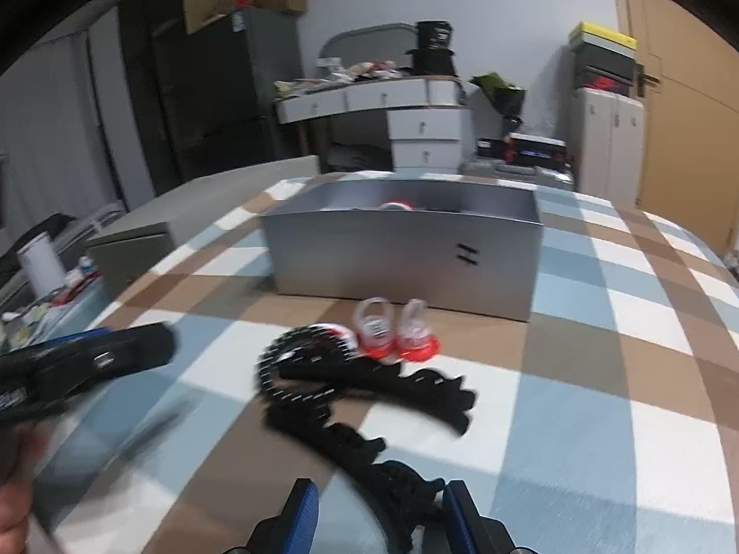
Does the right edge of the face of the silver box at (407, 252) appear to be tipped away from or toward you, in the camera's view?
Toward.
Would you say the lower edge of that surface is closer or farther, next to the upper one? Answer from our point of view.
Farther.
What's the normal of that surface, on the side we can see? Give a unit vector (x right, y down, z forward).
(-0.35, 0.45, -0.82)
